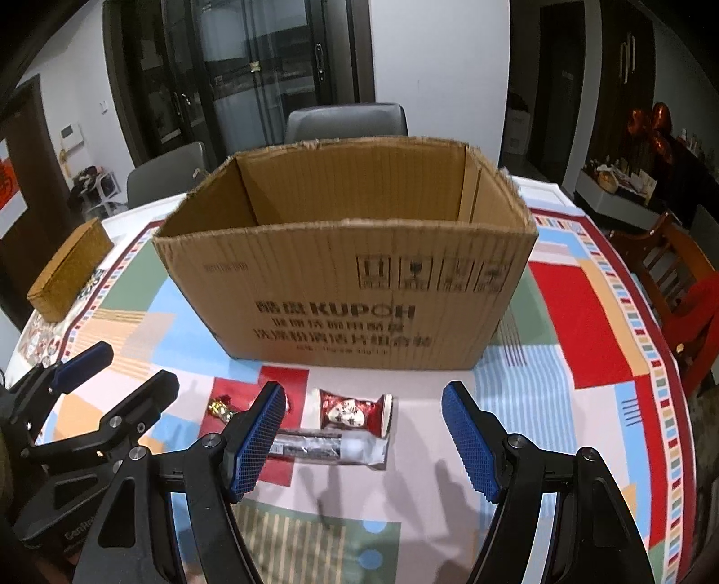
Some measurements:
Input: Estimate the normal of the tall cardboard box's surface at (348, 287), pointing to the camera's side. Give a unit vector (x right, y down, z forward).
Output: x=-0.10, y=0.75, z=-0.66
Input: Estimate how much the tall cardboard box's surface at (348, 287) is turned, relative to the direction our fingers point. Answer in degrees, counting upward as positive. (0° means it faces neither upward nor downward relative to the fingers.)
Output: -37
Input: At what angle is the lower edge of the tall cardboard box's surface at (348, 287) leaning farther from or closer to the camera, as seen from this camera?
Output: 48 degrees farther
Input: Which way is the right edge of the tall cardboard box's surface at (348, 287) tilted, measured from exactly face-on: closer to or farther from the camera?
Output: Closer
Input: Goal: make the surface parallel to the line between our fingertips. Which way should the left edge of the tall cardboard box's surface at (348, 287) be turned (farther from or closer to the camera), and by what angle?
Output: Turn it 5 degrees closer to the camera
